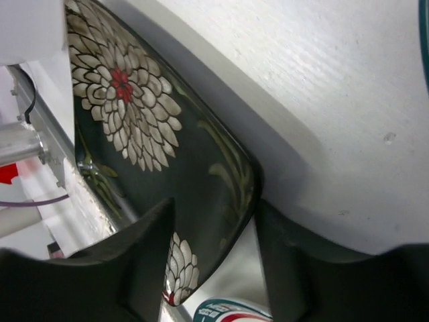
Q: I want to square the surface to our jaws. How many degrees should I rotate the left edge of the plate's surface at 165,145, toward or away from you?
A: turn it 44° toward me
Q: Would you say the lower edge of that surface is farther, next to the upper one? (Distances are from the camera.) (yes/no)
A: yes
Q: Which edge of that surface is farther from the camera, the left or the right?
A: left
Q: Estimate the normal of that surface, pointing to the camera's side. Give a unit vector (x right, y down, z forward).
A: [-0.69, 0.34, -0.64]
